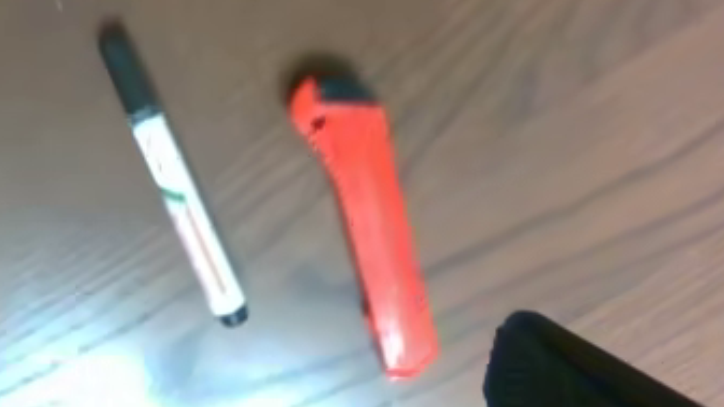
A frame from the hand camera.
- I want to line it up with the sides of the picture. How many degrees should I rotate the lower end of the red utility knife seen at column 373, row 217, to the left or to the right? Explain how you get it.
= Ends: lower column 420, row 376; upper column 330, row 70
Result: Turn it 16° left.
